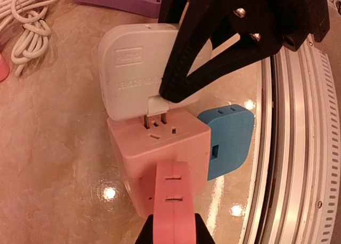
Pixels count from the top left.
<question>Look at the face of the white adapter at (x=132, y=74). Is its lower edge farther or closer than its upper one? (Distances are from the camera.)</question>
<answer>farther</answer>
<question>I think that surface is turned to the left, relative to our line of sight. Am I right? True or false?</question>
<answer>false</answer>
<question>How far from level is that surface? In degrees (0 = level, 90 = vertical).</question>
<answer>58°</answer>
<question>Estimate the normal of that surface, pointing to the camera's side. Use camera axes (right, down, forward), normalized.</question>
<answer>[0.42, 0.58, -0.70]</answer>
